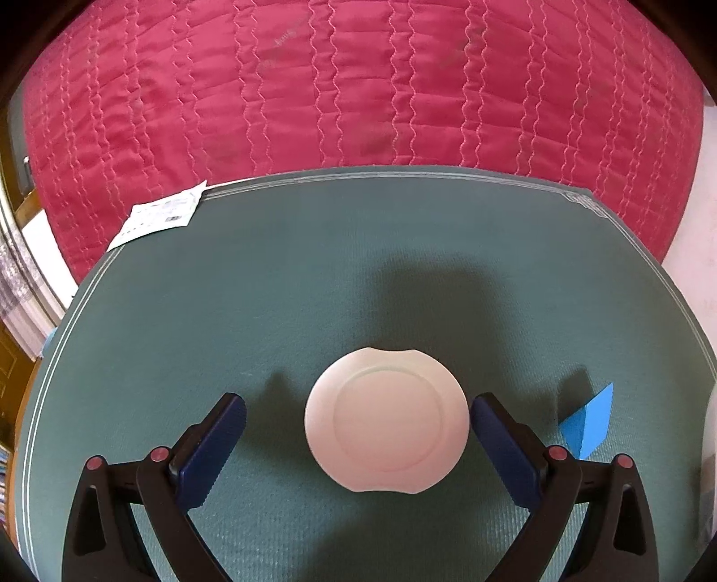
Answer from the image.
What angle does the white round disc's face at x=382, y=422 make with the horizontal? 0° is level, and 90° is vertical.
5 degrees

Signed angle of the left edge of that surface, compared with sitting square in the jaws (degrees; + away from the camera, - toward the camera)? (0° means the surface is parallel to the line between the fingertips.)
3

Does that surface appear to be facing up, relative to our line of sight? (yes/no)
Yes

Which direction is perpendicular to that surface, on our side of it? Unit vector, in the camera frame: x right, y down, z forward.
x=-0.03, y=-0.66, z=-0.75

